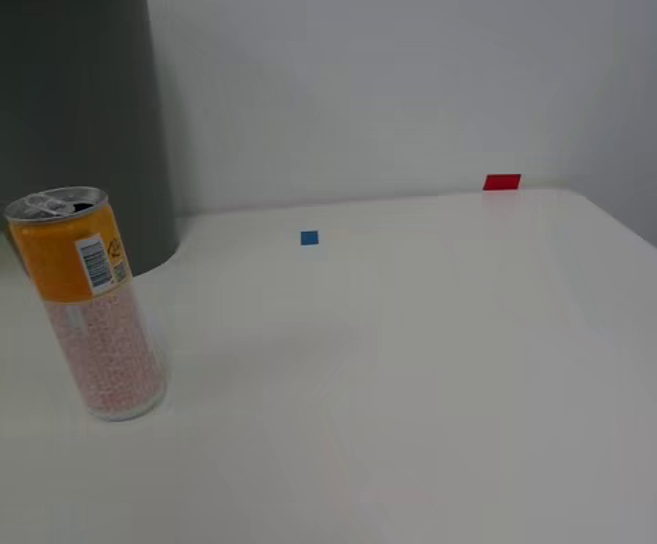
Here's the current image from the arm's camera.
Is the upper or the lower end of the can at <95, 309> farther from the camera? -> Lower.
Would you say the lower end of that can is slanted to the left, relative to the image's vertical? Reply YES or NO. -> NO
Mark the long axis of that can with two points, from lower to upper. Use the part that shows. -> <134, 417> and <53, 189>
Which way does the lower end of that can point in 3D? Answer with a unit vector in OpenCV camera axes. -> x=0.05, y=0.90, z=0.43
